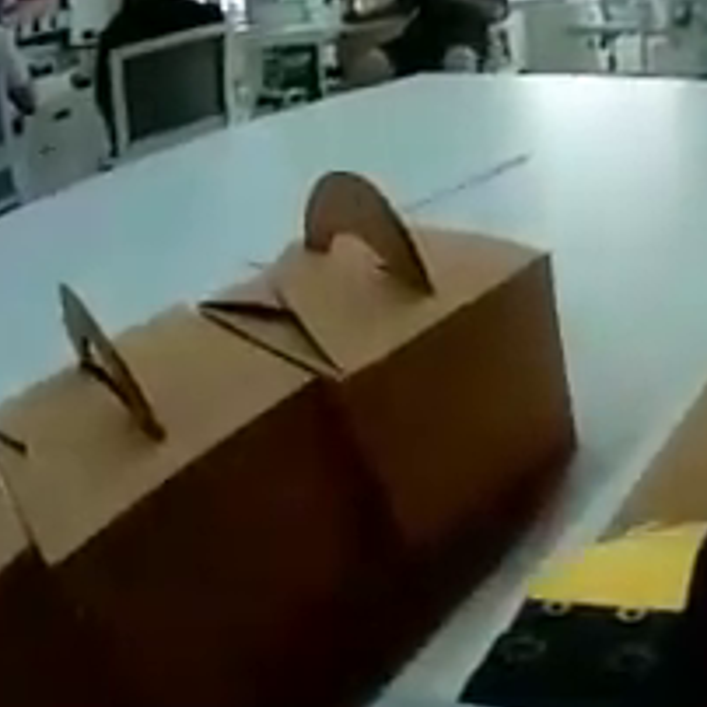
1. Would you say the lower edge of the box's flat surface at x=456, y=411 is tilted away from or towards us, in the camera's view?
away from us
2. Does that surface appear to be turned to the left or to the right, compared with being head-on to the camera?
to the right
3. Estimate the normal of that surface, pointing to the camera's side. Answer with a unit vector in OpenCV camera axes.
(0.59, 0.25, -0.76)
